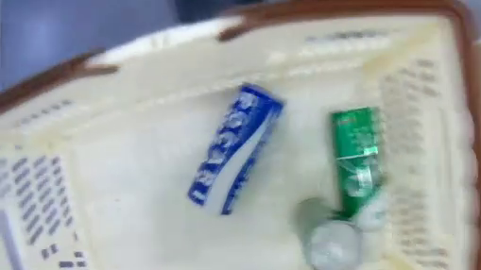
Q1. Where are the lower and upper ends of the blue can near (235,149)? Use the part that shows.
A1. (203,208) and (268,91)

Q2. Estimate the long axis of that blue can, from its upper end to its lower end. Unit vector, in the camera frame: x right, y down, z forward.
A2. x=-0.48, y=0.88, z=-0.02

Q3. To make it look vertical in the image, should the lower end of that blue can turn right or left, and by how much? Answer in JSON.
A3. {"turn": "right", "degrees": 29}

